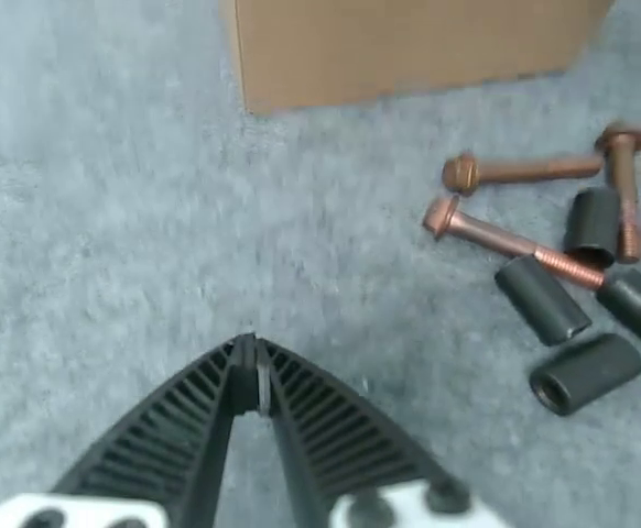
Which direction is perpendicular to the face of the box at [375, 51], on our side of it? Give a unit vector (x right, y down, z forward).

[0.21, 0.84, -0.50]

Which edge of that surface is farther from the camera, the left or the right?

Right.

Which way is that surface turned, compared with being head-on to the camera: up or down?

Down.

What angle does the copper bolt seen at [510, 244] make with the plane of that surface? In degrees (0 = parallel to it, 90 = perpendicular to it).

35°.

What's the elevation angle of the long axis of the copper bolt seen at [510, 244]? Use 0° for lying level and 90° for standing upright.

4°.

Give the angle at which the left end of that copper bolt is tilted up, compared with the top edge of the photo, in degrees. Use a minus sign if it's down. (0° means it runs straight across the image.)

22

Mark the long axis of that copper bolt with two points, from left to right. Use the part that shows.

[427, 211] and [604, 281]

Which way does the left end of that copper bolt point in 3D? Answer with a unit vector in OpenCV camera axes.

[-0.91, -0.40, 0.12]

